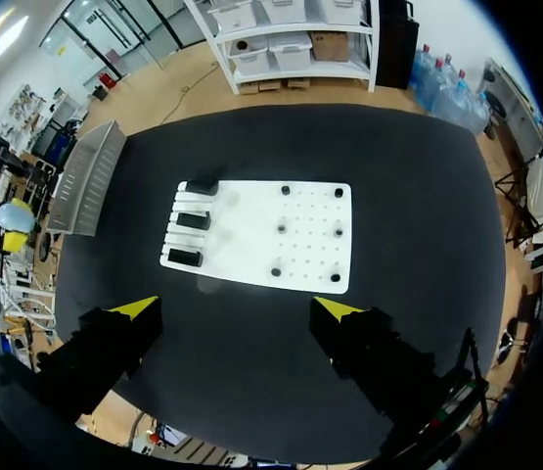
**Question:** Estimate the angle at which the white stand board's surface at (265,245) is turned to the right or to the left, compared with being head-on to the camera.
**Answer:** Left by 12 degrees.

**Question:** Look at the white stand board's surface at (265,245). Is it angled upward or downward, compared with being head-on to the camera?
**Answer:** Up.

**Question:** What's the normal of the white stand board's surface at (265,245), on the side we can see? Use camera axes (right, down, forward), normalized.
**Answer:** [-0.17, -0.25, -0.95]

